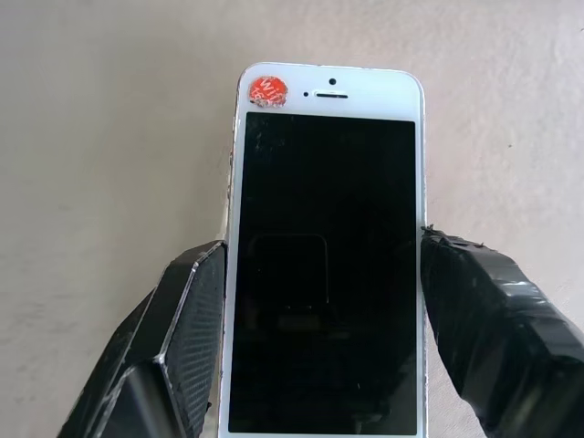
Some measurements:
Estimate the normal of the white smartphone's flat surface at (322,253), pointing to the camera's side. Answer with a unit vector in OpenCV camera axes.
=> (0.02, -0.20, -0.98)
